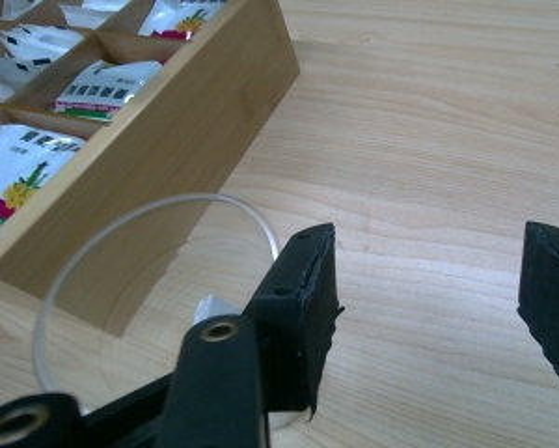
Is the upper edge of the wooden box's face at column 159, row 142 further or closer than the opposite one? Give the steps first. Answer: Normal (right, down, forward): (0.85, 0.20, -0.49)
Result: Closer.
